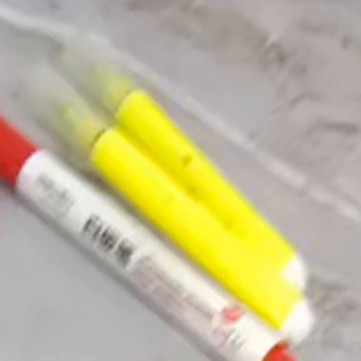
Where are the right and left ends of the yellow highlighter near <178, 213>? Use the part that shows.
<309, 332> and <31, 81>
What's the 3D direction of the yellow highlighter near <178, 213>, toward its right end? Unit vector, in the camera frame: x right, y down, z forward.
(0.68, 0.51, -0.53)
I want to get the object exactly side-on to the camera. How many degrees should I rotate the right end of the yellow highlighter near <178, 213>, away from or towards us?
Turn it away from us by 32 degrees.
